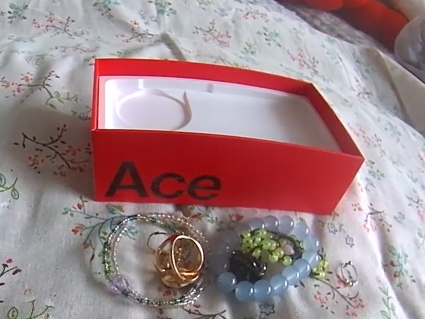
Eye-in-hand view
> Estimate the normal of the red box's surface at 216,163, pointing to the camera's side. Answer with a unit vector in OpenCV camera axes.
(0.18, 0.66, -0.73)
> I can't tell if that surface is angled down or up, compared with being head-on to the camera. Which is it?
Down
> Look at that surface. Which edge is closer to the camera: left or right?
Left
